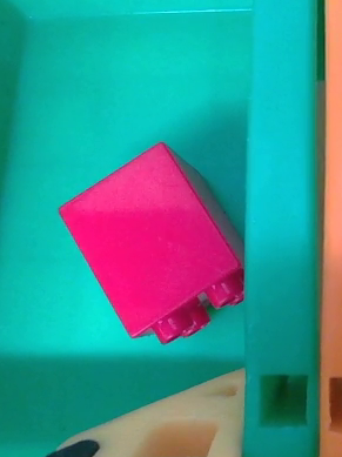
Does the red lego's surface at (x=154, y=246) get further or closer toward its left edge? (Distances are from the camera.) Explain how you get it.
Normal (right, down, forward): (-0.33, -0.14, -0.93)
Result: further
